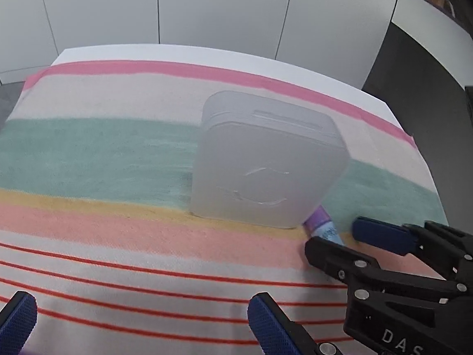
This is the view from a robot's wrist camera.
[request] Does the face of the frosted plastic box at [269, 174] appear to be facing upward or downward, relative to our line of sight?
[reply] downward
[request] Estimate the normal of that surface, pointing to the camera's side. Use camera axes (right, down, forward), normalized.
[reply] (0.02, 0.76, -0.65)
